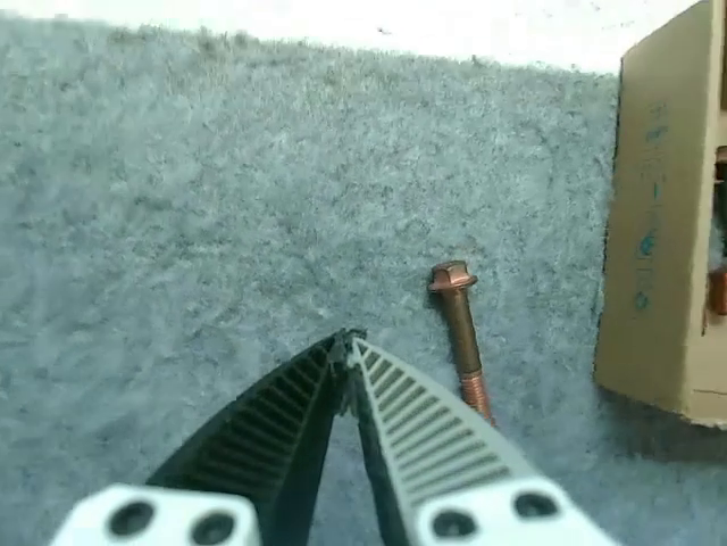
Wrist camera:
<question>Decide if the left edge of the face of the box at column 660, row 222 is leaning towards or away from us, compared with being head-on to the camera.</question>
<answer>away from us</answer>
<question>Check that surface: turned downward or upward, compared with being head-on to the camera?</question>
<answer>upward</answer>
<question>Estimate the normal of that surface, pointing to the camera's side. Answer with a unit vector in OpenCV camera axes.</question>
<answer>[-0.97, -0.11, -0.20]</answer>
